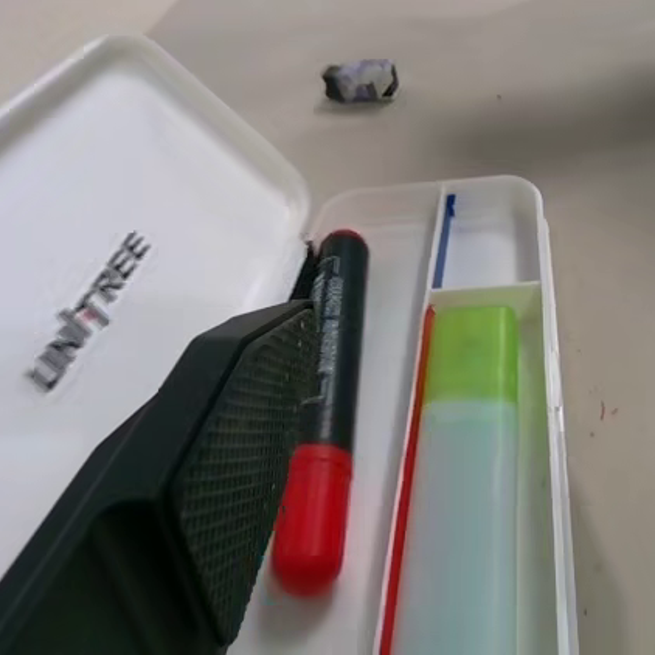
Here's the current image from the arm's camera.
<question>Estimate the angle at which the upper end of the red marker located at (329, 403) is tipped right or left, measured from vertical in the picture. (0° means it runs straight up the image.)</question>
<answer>right by 6°</answer>
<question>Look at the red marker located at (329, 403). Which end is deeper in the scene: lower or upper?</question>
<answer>upper</answer>
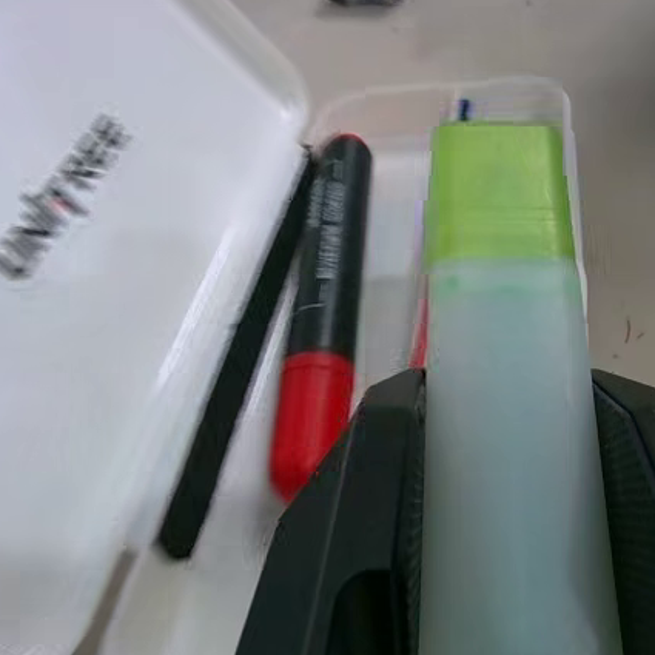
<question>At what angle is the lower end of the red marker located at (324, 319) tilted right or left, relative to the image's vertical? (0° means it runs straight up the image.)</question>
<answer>left by 8°</answer>
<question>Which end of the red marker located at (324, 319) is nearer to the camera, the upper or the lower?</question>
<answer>lower</answer>
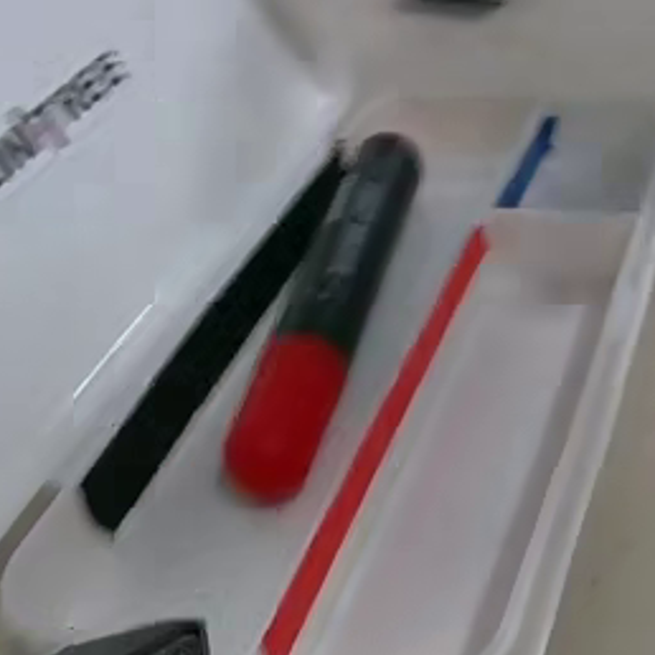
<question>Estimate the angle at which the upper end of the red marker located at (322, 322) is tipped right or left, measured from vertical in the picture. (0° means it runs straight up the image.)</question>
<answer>right by 22°</answer>
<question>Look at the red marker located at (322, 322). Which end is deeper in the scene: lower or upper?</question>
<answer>upper</answer>
